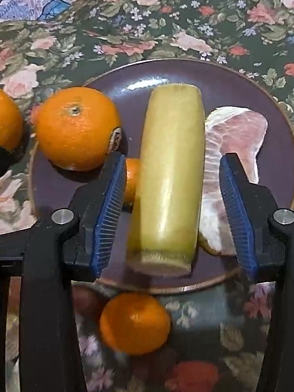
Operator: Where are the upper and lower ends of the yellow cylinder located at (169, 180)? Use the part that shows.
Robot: (177, 82) and (160, 277)
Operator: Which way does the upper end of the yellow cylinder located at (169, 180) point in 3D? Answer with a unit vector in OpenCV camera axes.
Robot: x=0.12, y=-0.96, z=0.26
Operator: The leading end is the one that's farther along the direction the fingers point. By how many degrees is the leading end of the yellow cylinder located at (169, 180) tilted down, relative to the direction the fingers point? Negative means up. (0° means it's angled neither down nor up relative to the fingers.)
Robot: -39
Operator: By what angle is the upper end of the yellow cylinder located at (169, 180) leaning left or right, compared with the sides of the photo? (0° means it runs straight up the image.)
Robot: right by 5°
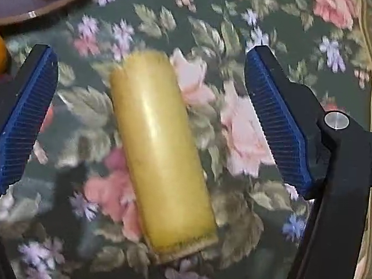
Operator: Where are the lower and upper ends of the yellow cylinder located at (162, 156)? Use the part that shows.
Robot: (189, 256) and (137, 52)
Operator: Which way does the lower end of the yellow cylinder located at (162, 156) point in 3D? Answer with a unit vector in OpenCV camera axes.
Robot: x=0.26, y=0.95, z=-0.17
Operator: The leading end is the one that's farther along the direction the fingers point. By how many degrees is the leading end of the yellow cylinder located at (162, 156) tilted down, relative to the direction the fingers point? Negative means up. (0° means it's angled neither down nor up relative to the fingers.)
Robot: -35
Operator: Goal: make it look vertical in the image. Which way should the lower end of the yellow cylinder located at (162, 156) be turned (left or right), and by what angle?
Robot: turn it left by 14°
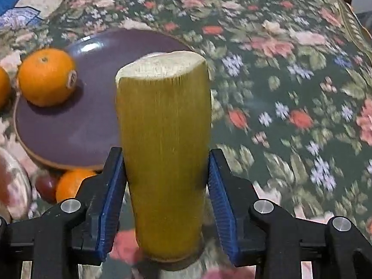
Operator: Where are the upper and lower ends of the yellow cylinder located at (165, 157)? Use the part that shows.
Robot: (161, 51) and (170, 261)
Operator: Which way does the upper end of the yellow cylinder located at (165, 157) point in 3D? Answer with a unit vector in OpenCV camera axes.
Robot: x=-0.01, y=-0.87, z=-0.49
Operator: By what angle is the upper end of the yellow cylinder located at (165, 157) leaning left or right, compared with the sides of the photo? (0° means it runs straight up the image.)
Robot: left by 3°
